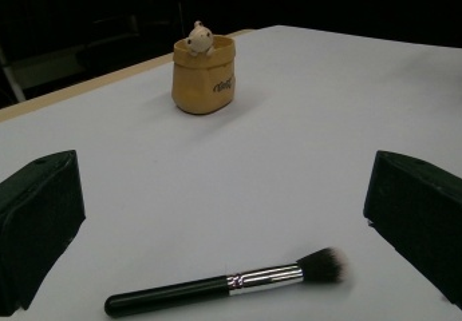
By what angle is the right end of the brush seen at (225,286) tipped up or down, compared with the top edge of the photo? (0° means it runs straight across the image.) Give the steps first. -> Ends: right (345,264); left (105,307)
Result: 10 degrees up
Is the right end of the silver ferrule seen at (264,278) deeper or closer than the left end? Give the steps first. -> Ends: right (302,271); left (228,285)
Axis, left to right (right, down, forward): x=0.98, y=-0.14, z=0.17
Result: deeper
